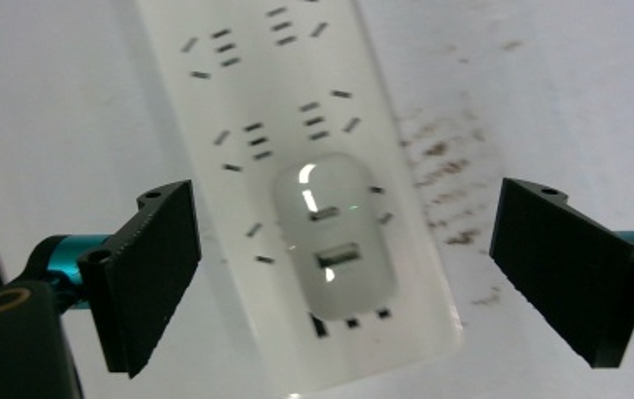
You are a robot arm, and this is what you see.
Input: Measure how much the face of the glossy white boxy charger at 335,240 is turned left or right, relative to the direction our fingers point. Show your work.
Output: Normal (right, down, forward): x=-0.05, y=0.04, z=-1.00
Fingers: x=-0.03, y=-0.31, z=0.95
Result: Left by 4°
